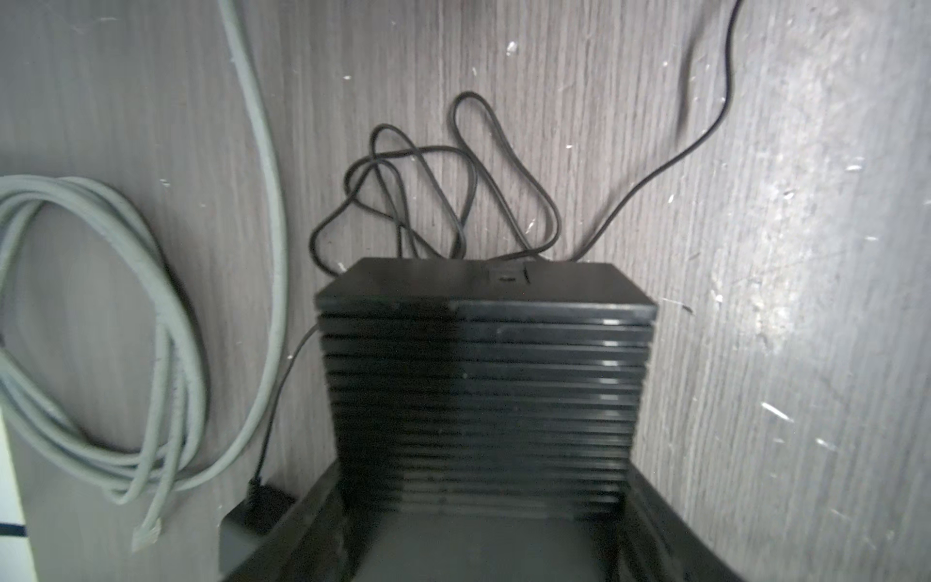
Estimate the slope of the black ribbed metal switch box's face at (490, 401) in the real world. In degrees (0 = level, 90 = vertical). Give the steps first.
Normal (right, down, forward): [-0.07, 0.32, -0.95]
Up: [-0.30, 0.20, -0.93]
Result: 15 degrees

